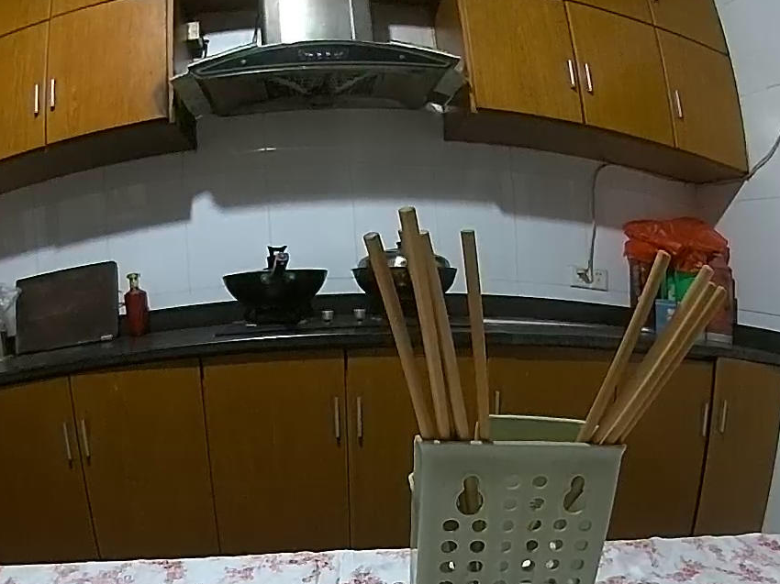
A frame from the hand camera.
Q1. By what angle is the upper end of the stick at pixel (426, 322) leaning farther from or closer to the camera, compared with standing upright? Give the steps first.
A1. Ends: upper (402, 208); lower (445, 438)
Axis, lower to upper (right, down, forward): [-0.18, -0.88, -0.44]
Up: [-0.01, -1.00, 0.02]
Result: closer to the camera by 29°

